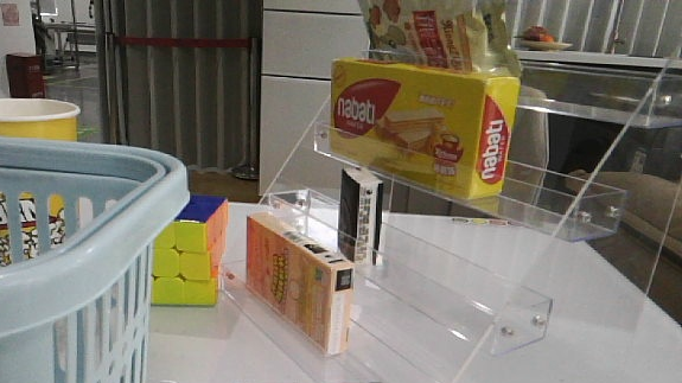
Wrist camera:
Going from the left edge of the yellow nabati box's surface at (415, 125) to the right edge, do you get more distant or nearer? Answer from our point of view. Nearer.
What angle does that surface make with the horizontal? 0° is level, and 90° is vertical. 88°.
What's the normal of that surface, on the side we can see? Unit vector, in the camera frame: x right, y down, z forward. (-0.79, 0.14, -0.60)
